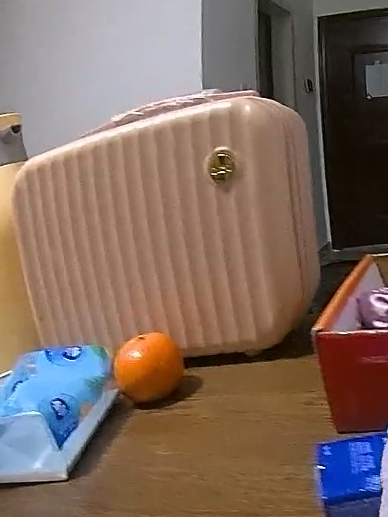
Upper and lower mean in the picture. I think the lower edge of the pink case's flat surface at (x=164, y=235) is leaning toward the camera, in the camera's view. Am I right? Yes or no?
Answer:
no
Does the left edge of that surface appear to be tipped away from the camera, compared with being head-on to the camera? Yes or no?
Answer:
yes
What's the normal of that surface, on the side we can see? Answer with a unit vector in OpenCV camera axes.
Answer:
x=-0.40, y=0.21, z=-0.89
